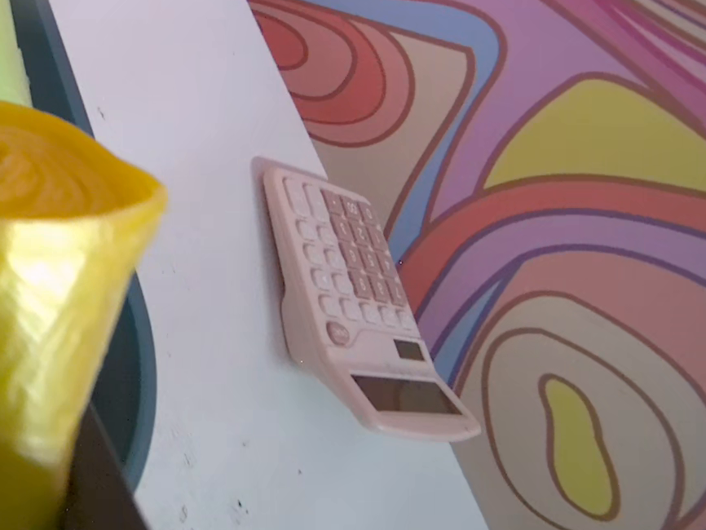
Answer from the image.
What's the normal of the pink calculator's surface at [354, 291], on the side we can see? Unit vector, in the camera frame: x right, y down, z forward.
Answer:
[0.86, -0.28, -0.42]
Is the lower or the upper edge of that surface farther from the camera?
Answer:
the upper edge
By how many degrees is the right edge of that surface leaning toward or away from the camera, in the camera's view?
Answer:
63 degrees away from the camera
